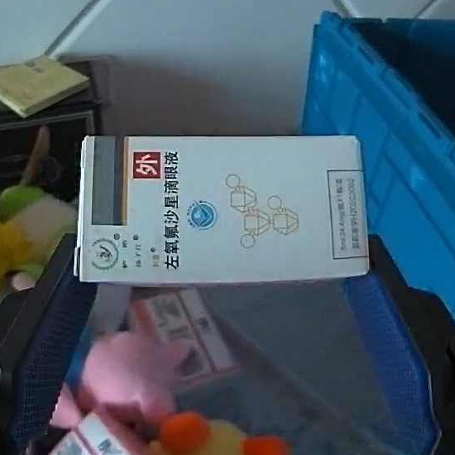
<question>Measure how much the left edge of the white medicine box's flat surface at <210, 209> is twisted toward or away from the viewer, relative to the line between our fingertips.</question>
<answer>3° toward.</answer>
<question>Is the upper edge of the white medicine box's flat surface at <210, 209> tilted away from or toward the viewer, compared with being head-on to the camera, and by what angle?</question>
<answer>12° away.</answer>
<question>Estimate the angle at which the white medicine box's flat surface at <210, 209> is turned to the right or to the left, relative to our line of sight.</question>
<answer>2° right.</answer>
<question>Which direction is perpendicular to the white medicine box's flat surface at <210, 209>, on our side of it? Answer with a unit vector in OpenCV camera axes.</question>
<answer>x=0.07, y=-0.17, z=-0.98</answer>
